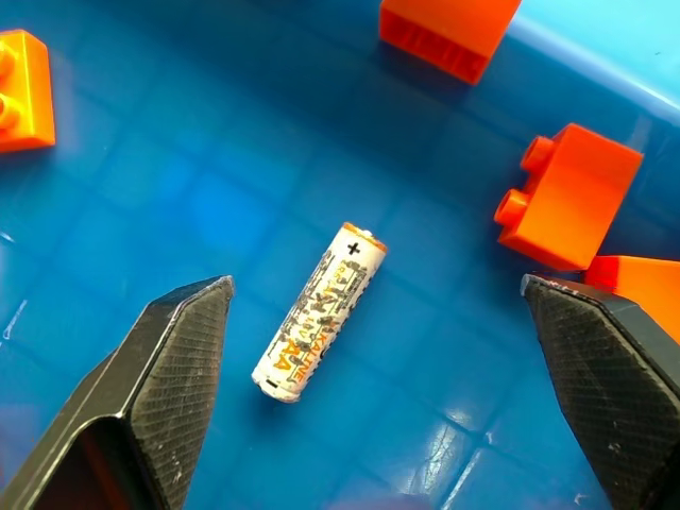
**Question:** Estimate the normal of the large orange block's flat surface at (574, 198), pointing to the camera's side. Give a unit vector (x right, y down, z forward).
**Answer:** x=-0.10, y=0.00, z=-1.00

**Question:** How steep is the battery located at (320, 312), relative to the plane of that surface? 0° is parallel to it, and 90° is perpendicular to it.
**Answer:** 5 degrees

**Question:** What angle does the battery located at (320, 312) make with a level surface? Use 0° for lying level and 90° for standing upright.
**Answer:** 1 degree

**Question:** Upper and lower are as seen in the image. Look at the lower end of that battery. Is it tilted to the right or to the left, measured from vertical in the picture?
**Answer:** Left

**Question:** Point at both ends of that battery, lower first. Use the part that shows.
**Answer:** (268, 395) and (370, 232)

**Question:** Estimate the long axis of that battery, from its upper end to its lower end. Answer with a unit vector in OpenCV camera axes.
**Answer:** x=-0.53, y=0.85, z=-0.03

